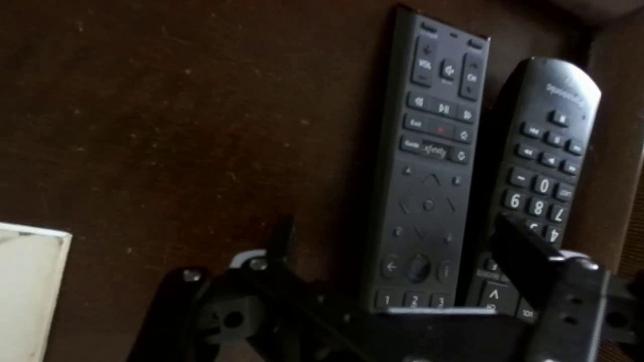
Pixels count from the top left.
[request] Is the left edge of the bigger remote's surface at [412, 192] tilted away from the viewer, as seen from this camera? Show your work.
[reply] Normal (right, down, forward): [0.30, 0.00, -0.95]
Result: nope
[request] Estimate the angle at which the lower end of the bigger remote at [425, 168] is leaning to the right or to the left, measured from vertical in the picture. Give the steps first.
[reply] Ends: lower [405, 319]; upper [446, 8]
Result: 7 degrees to the left
